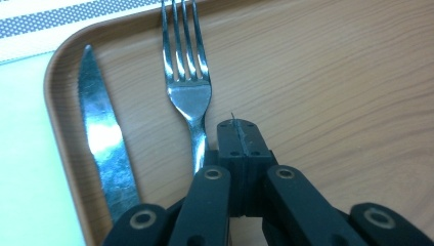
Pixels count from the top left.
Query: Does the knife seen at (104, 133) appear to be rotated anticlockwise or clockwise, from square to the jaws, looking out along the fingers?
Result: Anticlockwise
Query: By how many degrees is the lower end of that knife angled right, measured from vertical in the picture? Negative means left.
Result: 15
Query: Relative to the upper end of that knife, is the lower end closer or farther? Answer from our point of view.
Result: Closer
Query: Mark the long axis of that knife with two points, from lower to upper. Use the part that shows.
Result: (126, 216) and (81, 46)
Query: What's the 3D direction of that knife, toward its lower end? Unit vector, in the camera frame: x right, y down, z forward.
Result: (0.33, 0.93, -0.16)
